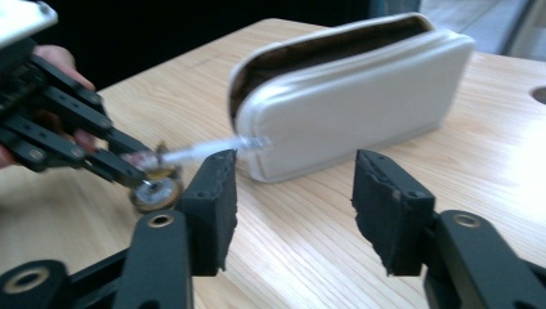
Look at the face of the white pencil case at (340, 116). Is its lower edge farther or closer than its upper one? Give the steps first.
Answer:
Normal (right, down, forward): x=0.32, y=0.68, z=-0.66
Result: farther
